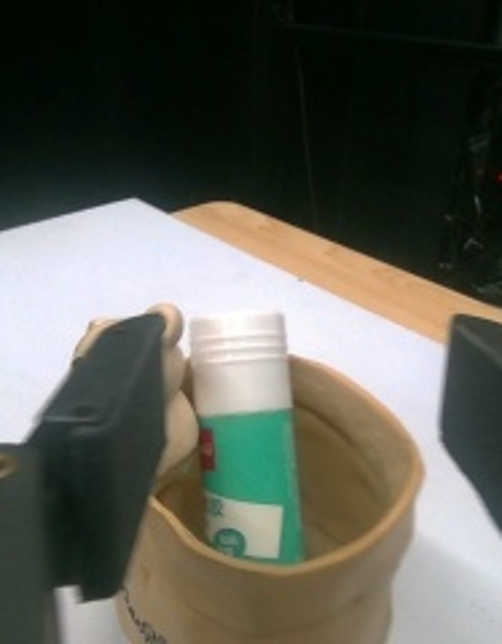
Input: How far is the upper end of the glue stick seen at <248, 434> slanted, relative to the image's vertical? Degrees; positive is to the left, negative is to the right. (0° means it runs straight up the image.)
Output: 4
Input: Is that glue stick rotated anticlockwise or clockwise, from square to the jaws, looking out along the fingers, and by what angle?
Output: 4 degrees anticlockwise
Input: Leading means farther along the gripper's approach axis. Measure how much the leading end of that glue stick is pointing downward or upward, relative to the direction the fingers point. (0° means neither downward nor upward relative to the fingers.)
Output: 64 degrees up
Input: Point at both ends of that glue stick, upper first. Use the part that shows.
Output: <240, 312> and <256, 566>
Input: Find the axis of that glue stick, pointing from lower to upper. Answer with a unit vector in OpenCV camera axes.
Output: x=-0.06, y=-0.99, z=0.13
